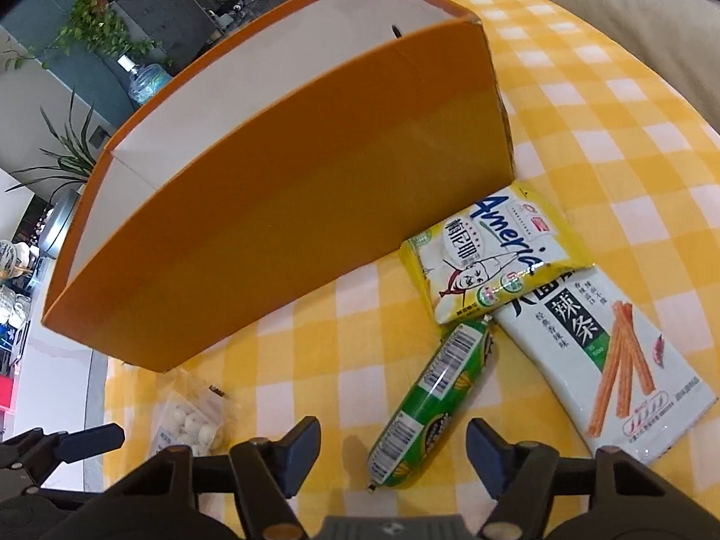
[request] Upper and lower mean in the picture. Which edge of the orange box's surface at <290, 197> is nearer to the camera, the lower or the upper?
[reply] Upper.
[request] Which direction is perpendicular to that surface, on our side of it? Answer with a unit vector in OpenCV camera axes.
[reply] x=0.23, y=0.75, z=-0.62
